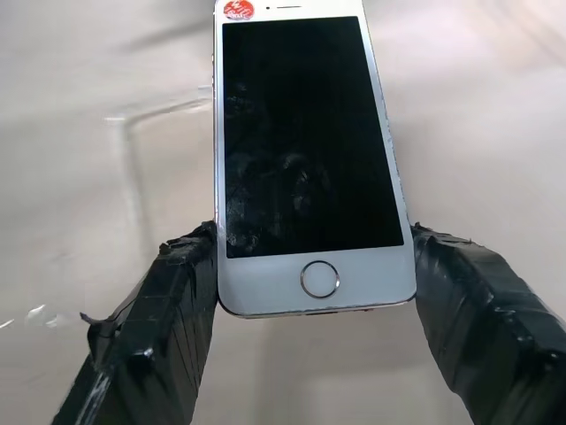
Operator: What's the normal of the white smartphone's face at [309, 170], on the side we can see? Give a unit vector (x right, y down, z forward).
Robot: (0.00, -0.34, -0.94)
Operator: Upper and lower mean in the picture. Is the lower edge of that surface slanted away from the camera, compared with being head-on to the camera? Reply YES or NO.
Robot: NO
